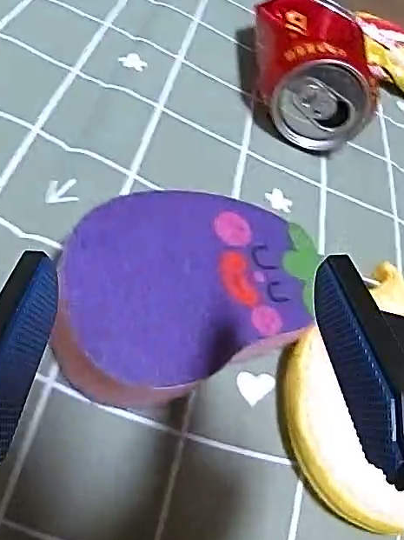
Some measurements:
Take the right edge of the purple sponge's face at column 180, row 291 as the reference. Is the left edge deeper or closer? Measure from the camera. closer
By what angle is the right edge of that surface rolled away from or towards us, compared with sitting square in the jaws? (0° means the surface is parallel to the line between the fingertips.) 23° away
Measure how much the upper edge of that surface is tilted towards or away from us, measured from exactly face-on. 27° away
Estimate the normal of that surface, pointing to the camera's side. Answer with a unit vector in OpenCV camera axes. [0.43, -0.45, -0.78]
